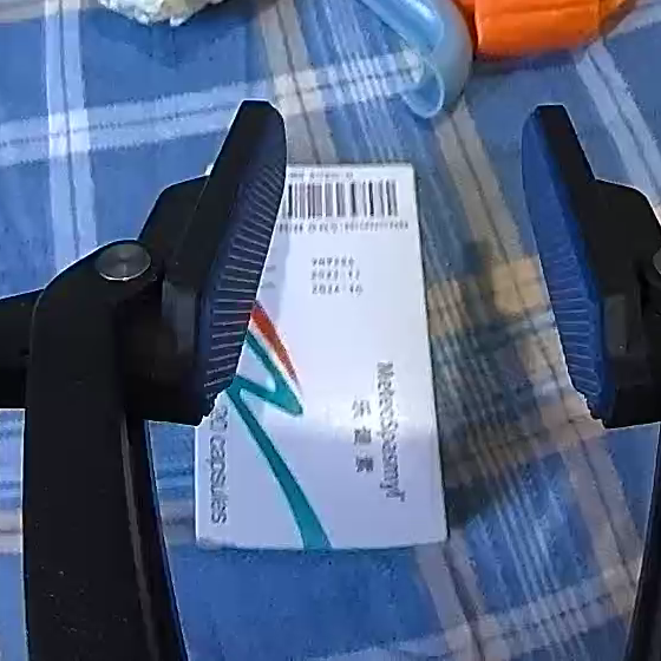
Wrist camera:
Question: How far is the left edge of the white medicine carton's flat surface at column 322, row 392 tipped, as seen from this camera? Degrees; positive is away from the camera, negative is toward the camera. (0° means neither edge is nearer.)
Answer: 1

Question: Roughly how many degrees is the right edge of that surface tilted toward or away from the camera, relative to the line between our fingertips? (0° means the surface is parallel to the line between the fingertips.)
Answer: 4° away

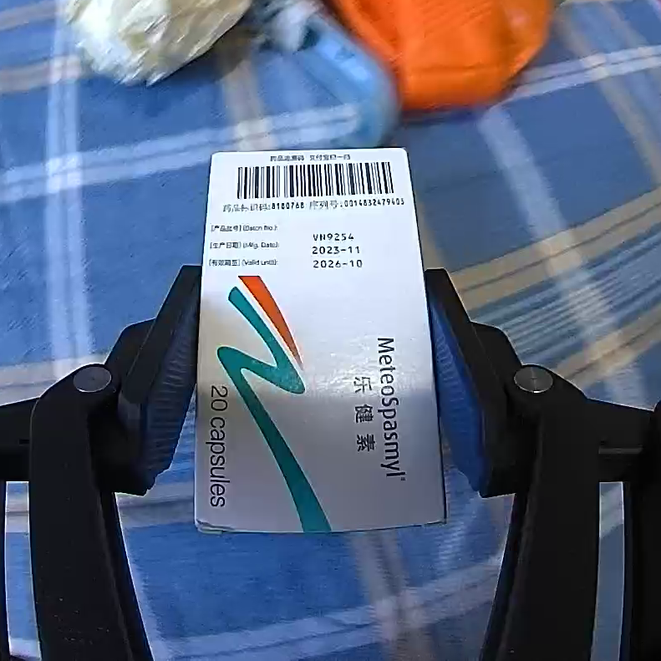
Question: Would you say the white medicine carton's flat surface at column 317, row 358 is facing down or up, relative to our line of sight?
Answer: Up

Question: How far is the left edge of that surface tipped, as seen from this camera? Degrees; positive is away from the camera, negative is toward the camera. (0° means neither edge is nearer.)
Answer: -1

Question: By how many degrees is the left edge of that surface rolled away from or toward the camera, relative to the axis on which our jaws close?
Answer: 1° toward

